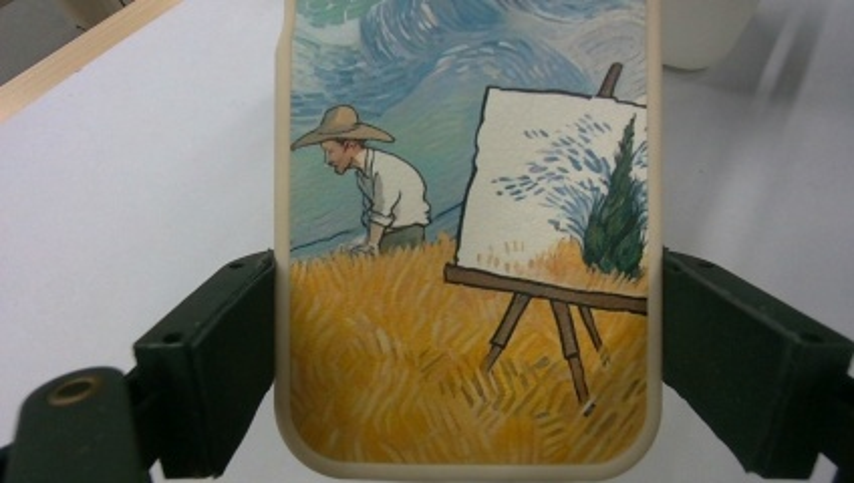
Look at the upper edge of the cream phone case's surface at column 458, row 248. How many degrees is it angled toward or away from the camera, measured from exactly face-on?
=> 0 deg
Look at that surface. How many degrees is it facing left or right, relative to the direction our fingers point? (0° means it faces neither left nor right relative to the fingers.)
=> 0 deg
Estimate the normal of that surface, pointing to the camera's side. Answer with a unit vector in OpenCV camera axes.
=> x=0.00, y=-0.01, z=-1.00
